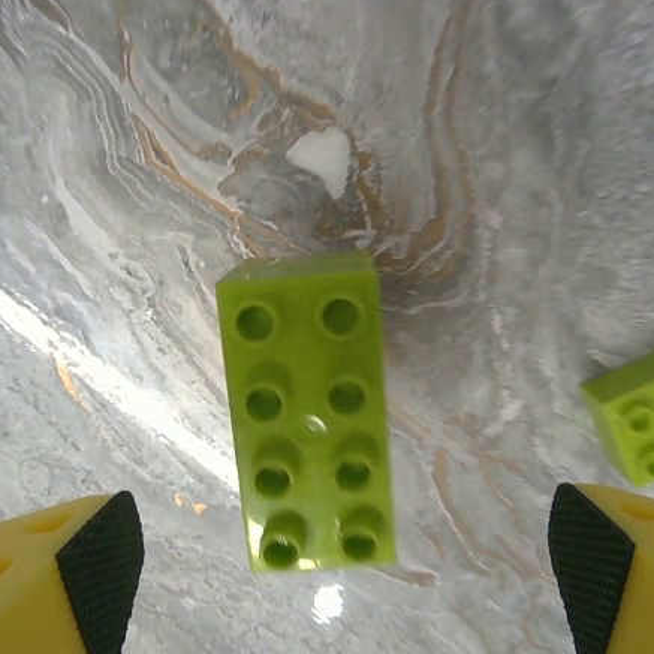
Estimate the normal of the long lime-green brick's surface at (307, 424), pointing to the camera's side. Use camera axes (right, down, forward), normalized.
[0.00, 0.23, -0.97]
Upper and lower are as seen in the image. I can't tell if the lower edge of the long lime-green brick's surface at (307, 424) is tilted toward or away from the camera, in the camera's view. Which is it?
Away
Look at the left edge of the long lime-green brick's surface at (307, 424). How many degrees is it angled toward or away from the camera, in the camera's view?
2° away
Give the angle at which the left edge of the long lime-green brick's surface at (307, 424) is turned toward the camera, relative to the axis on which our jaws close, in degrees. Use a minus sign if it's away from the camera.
1
